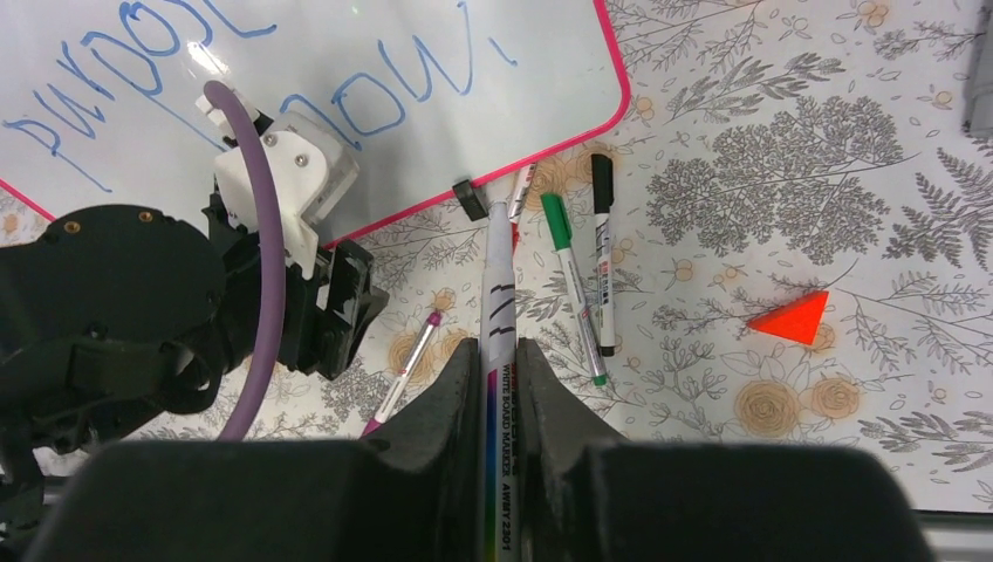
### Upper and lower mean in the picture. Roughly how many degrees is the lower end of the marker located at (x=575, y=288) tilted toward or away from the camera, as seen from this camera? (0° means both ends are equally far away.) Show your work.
Ends: lower (x=600, y=386); upper (x=550, y=192)
Axis, upper to lower (right, down, forward): (0.24, 0.97, -0.07)
Result: toward by 1°

